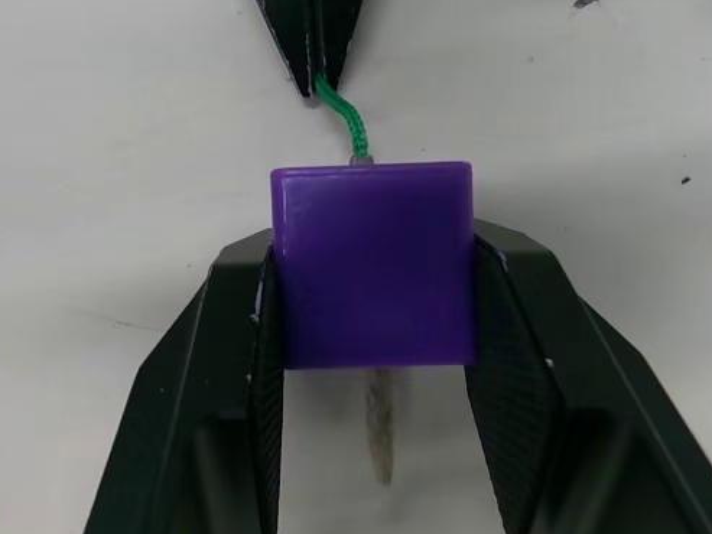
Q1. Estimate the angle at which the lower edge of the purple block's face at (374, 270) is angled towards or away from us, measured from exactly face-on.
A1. 6 deg away.

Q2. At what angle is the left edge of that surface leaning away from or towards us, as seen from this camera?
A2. 5 deg towards.

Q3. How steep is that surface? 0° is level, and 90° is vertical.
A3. 11 deg.

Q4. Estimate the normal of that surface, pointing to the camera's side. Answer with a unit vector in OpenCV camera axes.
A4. x=0.05, y=0.10, z=-0.99

